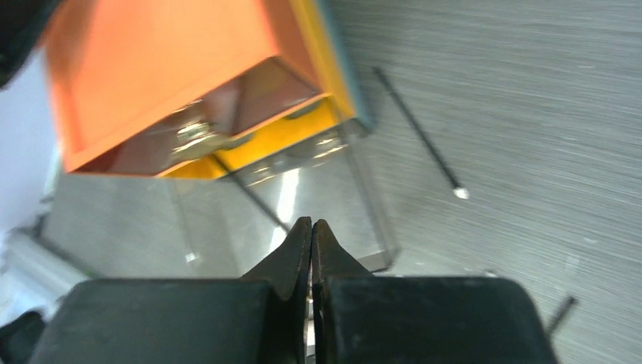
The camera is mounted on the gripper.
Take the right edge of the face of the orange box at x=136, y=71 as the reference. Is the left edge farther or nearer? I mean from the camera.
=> Farther
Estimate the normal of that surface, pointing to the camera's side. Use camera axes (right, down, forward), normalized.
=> [-0.37, -0.02, -0.93]
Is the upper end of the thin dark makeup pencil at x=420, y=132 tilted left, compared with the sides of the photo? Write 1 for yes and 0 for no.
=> 1
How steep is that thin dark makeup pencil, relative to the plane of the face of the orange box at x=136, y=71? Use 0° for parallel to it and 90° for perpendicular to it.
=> 0 deg
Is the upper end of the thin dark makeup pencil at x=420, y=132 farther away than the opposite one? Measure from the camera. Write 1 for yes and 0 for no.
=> 1
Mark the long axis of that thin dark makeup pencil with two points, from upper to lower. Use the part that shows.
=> x=375, y=66 and x=466, y=199
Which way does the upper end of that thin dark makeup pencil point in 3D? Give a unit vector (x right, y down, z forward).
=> [-0.49, -0.84, 0.22]
